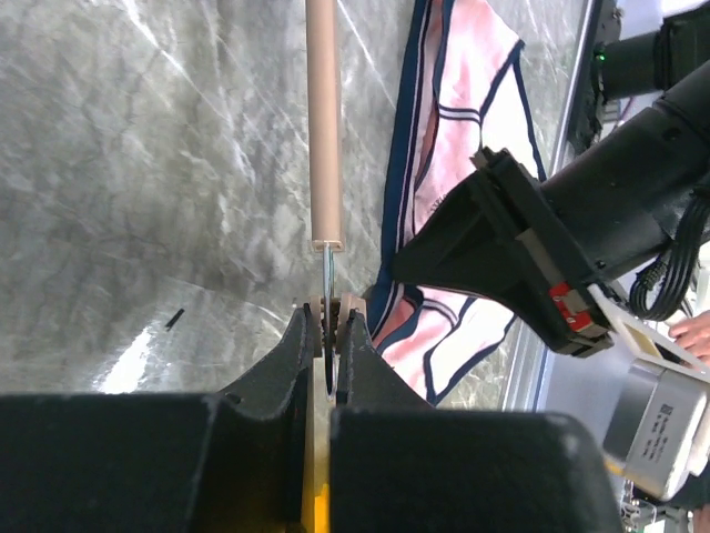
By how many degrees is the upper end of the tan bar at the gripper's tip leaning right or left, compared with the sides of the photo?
1° left
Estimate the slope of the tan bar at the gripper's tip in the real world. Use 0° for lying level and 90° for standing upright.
2°
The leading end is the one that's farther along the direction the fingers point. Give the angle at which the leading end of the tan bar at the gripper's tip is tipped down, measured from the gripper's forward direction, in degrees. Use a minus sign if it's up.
-42
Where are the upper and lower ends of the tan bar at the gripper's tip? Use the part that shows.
(323, 0) and (327, 250)
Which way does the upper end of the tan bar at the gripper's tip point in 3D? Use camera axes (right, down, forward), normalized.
(-0.01, -1.00, -0.03)
